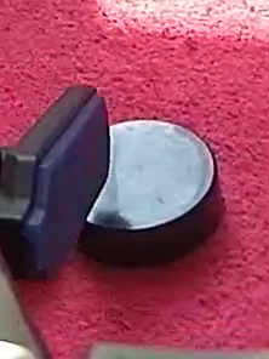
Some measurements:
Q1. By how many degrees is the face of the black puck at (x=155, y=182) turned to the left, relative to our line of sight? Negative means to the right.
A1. 8

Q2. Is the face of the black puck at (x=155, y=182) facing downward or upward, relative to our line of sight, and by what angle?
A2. Upward by 43 degrees

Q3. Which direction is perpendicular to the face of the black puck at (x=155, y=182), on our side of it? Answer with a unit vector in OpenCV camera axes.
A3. [-0.11, -0.68, -0.73]

